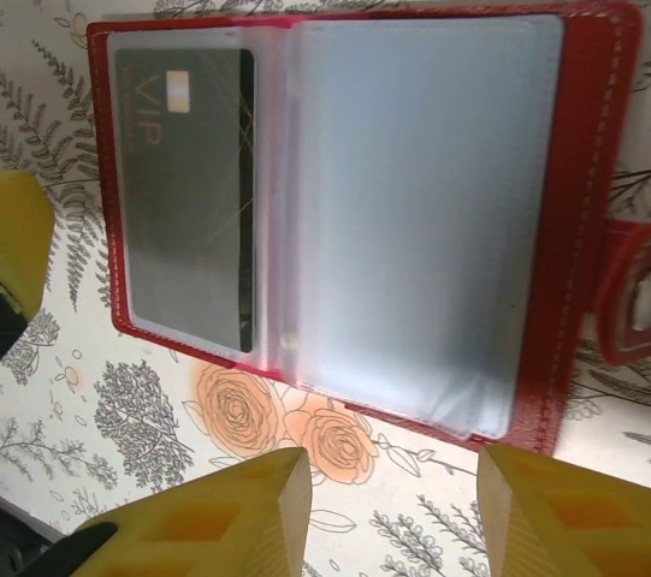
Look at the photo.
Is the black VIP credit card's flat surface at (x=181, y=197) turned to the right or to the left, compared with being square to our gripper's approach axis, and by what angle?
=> 26° left
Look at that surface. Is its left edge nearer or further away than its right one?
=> further away
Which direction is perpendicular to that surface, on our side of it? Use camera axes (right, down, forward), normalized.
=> [-0.54, 0.23, -0.81]
